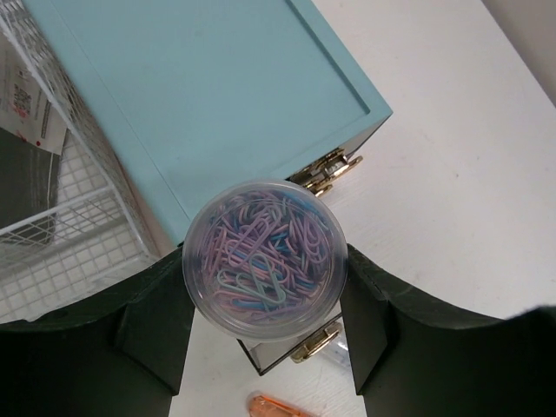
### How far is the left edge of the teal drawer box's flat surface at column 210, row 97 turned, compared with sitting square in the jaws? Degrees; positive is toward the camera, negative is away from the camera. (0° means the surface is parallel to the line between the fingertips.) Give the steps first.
Normal (right, down, forward): x=0.14, y=-0.21, z=-0.97
Line between the fingertips: x=1.00, y=-0.01, z=-0.01
Result: 9

